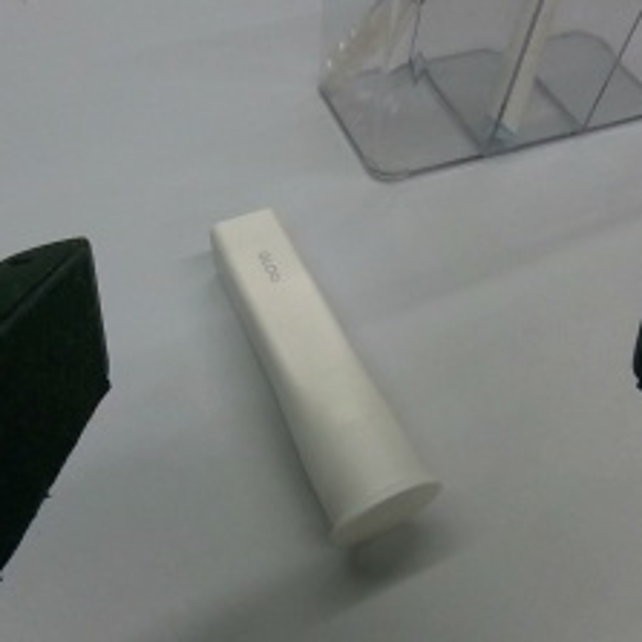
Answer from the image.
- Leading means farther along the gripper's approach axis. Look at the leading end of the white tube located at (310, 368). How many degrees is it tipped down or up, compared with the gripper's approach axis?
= up by 36 degrees
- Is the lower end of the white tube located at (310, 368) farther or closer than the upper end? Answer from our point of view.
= closer
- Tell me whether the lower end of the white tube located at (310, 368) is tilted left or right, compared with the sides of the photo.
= right
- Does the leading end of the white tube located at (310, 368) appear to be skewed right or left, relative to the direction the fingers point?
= left
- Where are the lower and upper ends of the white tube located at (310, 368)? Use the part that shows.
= (393, 525) and (230, 217)
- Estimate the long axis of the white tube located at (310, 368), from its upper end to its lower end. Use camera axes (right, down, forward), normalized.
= [0.42, 0.74, -0.52]
